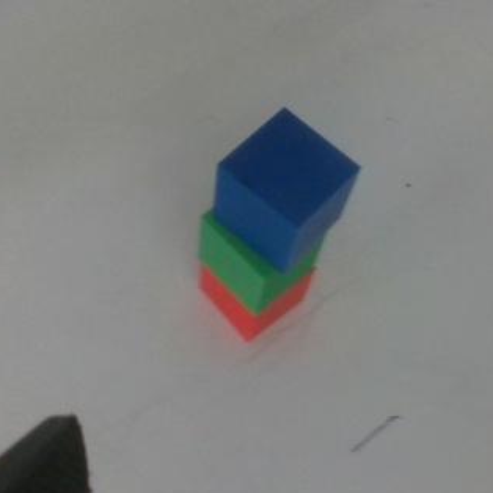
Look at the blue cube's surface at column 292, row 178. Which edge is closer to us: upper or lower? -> The lower edge.
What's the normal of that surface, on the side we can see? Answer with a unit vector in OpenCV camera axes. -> (0.04, -0.45, -0.89)
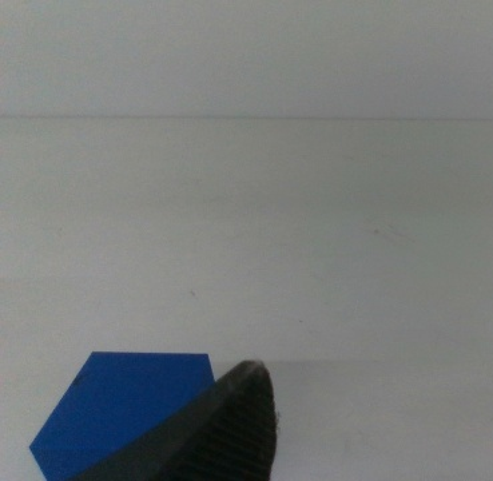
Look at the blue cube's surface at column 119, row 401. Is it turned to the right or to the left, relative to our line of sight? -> To the left.
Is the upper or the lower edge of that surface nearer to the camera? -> The lower edge.
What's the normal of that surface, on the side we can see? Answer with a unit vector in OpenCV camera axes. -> (-0.15, -0.84, -0.52)
